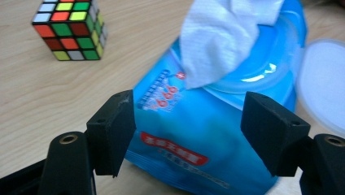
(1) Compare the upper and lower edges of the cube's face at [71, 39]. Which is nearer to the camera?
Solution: the upper edge
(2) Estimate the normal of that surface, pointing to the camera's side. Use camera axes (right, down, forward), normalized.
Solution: [0.06, 0.82, -0.56]
